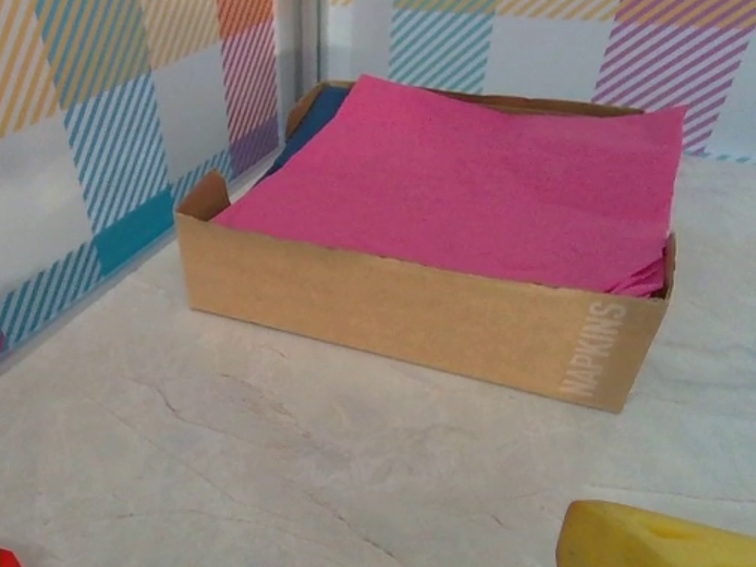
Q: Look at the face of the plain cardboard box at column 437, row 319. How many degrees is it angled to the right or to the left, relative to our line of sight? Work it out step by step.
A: Normal (right, down, forward): x=-0.26, y=0.60, z=-0.76
Result: 15° left
